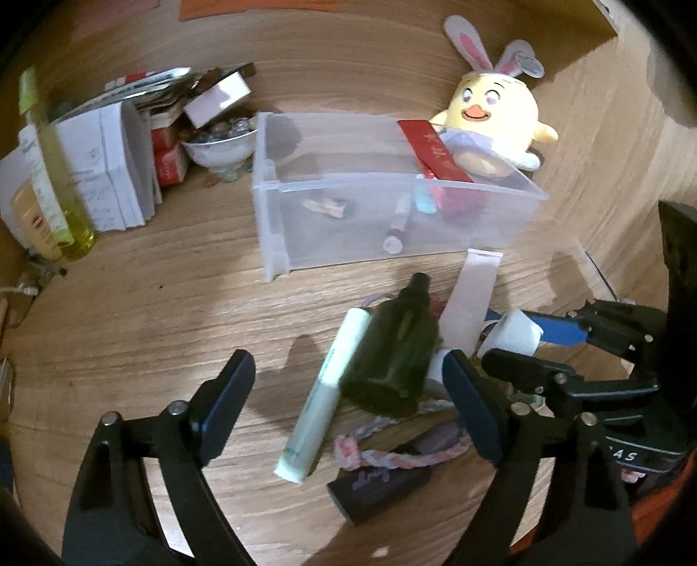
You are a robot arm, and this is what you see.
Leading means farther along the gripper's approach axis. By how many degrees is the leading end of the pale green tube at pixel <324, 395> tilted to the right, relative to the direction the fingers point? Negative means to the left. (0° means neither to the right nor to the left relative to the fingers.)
22
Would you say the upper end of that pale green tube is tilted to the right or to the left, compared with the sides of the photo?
Right
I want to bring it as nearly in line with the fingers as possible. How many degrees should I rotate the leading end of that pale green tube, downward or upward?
Turn it down by 35 deg
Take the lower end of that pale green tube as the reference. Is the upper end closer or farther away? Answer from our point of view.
Farther away
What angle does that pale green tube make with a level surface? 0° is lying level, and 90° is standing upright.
2 deg
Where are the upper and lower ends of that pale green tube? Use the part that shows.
<358, 307> and <288, 481>
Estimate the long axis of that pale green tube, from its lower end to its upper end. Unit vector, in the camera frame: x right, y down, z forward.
[0.32, -0.73, 0.61]
